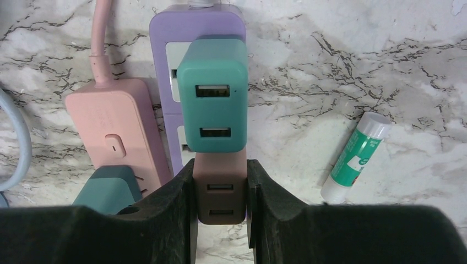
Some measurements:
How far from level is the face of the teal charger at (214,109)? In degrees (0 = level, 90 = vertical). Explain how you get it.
Normal (right, down, forward): [0.04, 0.53, -0.85]
Up: [0.00, 0.53, -0.85]
Result: 2°

